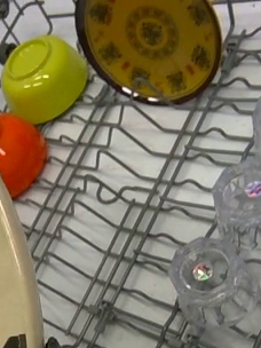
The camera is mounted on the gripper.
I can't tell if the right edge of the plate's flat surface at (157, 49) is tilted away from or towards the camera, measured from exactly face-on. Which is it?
towards
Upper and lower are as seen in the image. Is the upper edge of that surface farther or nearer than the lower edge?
nearer
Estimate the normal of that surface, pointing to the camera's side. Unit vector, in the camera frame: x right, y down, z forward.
(-0.47, 0.68, -0.56)
